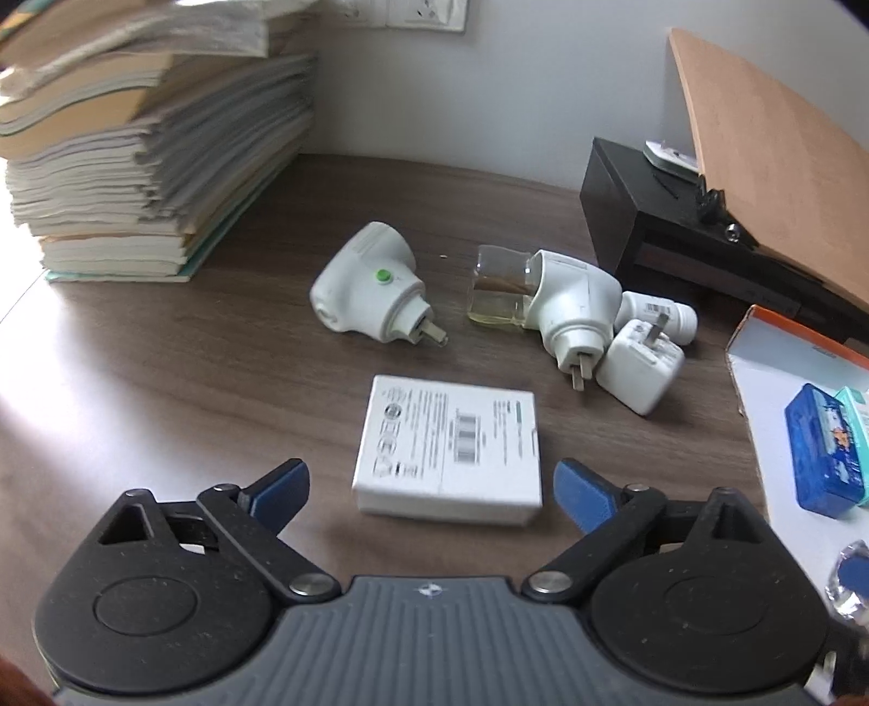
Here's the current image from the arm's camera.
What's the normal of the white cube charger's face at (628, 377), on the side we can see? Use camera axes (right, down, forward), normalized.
[-0.66, 0.51, -0.55]
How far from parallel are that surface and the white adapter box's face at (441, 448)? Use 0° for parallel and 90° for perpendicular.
90°
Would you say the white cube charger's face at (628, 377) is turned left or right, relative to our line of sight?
Left
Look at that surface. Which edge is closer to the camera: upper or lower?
Upper
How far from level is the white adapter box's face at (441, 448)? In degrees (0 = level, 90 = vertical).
0°
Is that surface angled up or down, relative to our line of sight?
Up
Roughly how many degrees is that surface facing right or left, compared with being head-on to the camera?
7° right
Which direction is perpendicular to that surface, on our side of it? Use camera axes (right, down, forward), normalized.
[0.09, -0.67, -0.73]
